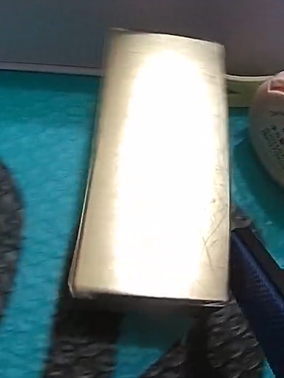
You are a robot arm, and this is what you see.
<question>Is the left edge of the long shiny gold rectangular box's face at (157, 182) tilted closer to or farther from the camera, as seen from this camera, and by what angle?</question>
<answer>Closer by 10 deg</answer>
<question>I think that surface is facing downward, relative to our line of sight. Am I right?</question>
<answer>No</answer>
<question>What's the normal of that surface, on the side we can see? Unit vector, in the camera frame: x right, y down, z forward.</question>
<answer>[0.13, -0.35, -0.93]</answer>
